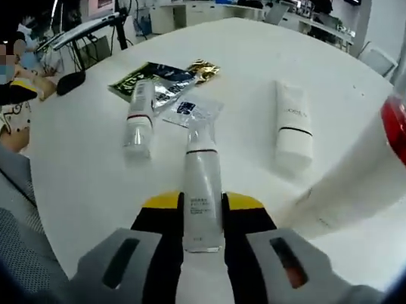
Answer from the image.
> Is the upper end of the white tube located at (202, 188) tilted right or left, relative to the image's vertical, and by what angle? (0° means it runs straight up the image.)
2 deg left
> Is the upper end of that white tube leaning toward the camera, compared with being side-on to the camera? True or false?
false
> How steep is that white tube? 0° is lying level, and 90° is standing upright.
2 deg
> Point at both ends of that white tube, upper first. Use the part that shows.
(200, 124) and (205, 251)
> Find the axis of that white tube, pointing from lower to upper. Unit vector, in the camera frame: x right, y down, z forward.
[-0.03, -0.81, 0.58]
